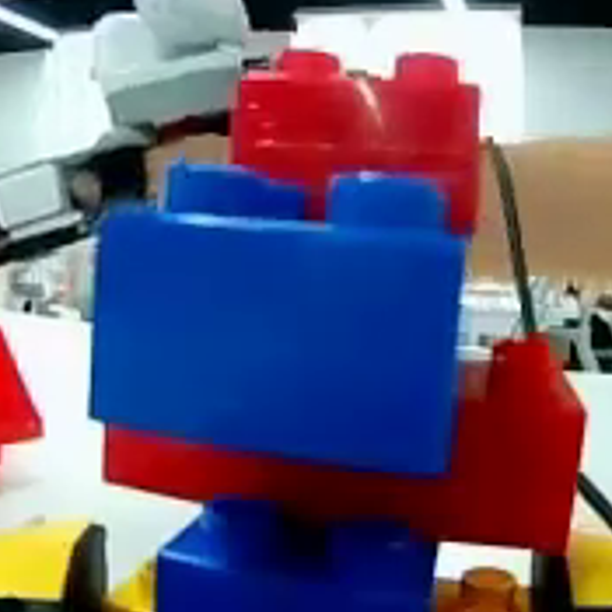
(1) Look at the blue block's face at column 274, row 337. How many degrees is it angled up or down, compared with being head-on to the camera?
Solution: Down by 5°.
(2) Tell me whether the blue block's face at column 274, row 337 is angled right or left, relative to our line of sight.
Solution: Left.
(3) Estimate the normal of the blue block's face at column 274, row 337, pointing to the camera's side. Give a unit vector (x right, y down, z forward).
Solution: x=-0.20, y=0.05, z=-0.98
